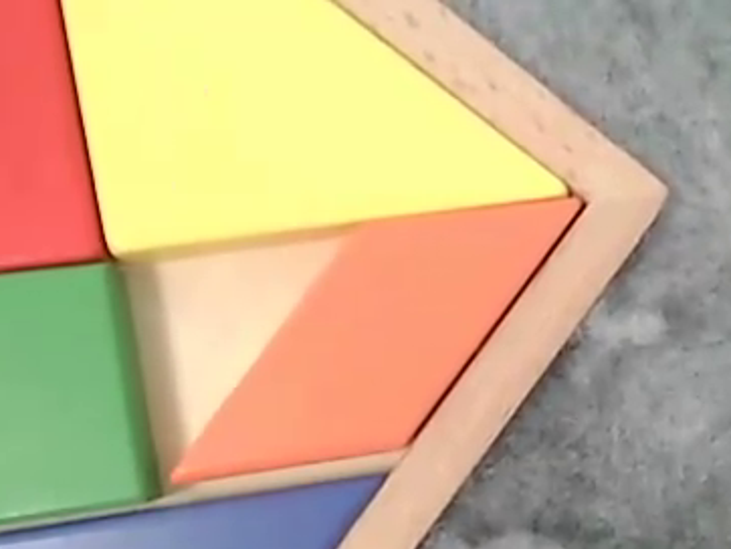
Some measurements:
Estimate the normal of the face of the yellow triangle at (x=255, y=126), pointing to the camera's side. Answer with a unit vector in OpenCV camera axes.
[-0.03, -0.20, -0.98]
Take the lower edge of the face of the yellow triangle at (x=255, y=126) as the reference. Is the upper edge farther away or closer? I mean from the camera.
farther away
